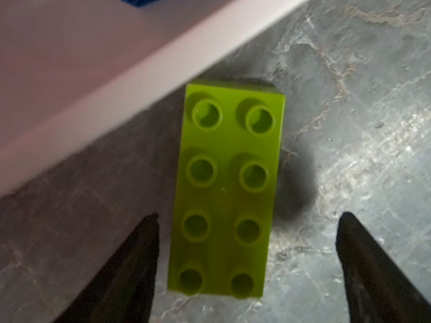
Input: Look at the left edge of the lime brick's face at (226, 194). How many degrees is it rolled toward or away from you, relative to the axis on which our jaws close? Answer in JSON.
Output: {"direction": "none", "degrees": 0}
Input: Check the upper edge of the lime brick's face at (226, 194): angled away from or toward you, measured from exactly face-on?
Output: toward
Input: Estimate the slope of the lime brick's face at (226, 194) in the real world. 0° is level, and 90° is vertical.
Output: 4 degrees
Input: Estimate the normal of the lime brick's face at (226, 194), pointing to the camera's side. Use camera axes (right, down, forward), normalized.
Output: x=-0.10, y=0.30, z=-0.95
